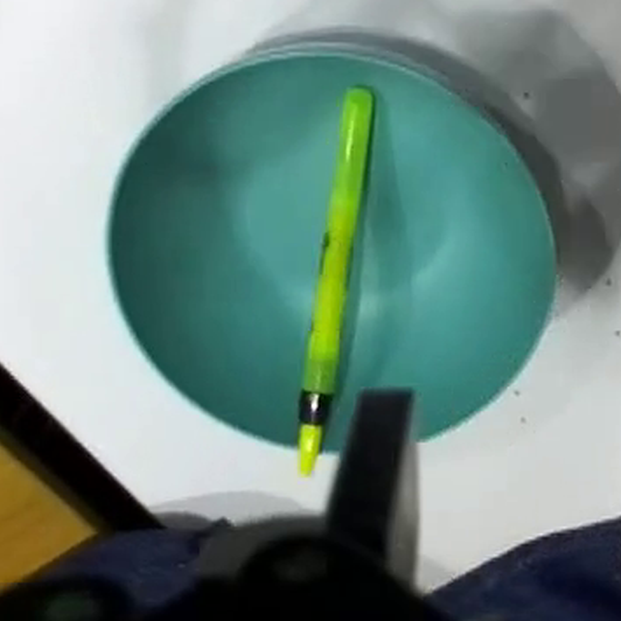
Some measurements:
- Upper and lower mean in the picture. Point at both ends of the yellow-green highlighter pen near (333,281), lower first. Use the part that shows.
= (304,475) and (363,88)
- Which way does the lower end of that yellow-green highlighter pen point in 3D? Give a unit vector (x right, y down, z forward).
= [-0.15, 0.99, 0.07]
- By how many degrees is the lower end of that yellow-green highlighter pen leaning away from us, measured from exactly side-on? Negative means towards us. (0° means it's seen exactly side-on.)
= 2
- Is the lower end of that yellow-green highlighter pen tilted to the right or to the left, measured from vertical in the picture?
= to the left
